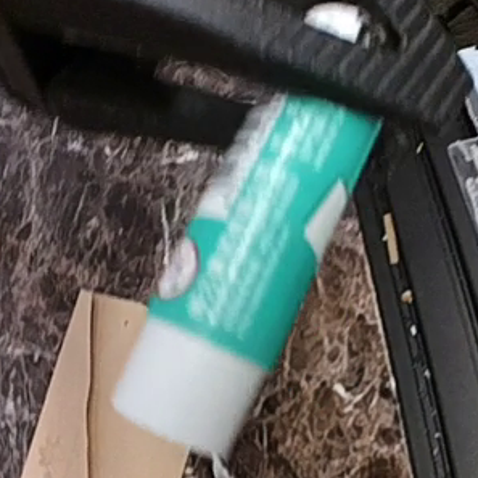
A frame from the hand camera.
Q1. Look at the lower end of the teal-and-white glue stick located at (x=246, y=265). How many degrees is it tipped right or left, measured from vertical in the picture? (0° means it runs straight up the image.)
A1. left by 26°

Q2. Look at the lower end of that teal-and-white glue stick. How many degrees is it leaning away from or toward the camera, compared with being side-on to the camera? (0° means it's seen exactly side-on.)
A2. toward the camera by 11°

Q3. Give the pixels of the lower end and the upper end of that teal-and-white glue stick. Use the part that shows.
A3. (x=166, y=438) and (x=330, y=93)

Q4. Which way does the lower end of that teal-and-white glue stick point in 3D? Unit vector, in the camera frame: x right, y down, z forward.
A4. [-0.43, 0.88, -0.21]

